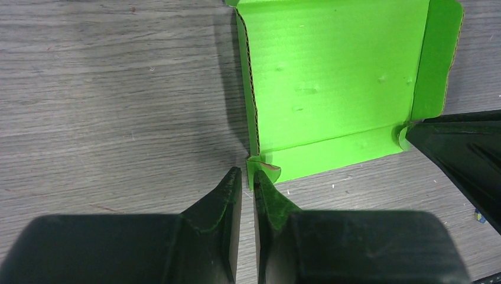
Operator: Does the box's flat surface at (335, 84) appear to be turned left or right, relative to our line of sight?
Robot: right
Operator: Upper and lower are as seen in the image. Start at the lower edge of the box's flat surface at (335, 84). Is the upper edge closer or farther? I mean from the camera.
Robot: closer
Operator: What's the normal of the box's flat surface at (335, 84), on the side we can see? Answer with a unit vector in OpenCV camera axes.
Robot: [0.27, 0.35, -0.90]
